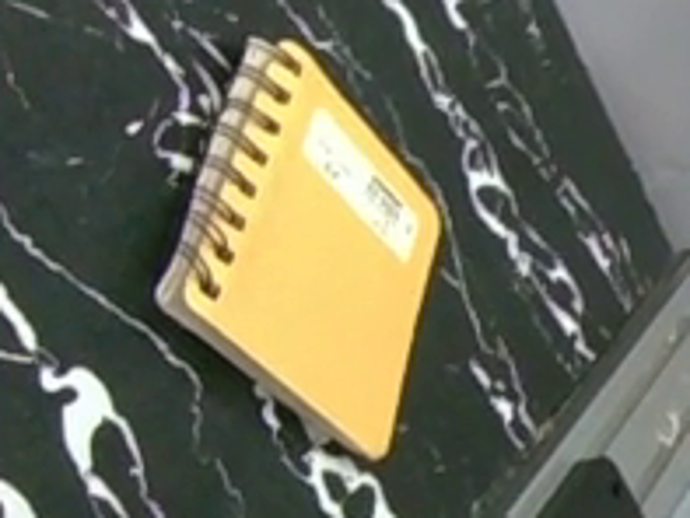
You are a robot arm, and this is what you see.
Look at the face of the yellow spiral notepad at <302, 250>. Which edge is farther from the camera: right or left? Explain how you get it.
Normal (right, down, forward): x=0.82, y=-0.21, z=-0.54
Result: Right.

